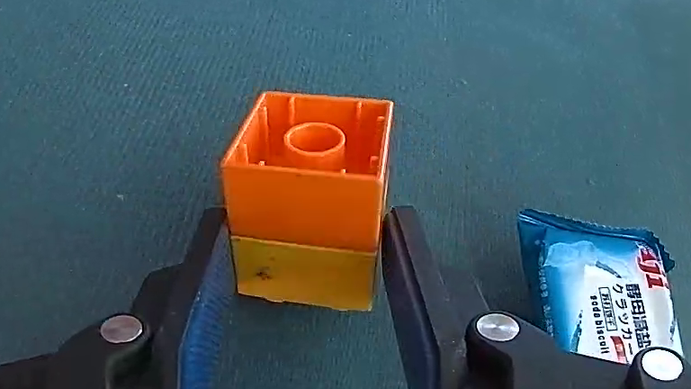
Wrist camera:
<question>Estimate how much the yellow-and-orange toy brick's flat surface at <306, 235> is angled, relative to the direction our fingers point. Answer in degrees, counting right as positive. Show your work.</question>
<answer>Normal (right, down, forward): x=-0.07, y=0.53, z=-0.85
Fingers: x=-0.06, y=-0.46, z=0.89
Result: -7</answer>
